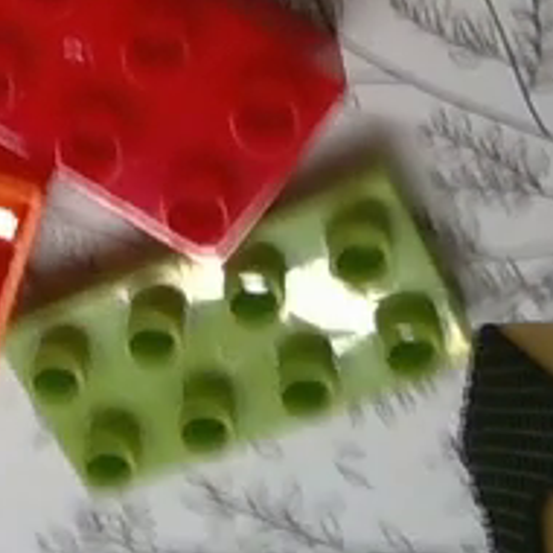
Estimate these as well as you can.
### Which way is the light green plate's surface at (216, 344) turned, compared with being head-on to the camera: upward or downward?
Down

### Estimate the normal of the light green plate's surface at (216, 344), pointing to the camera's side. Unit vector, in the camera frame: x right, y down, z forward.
(0.00, 0.48, -0.88)

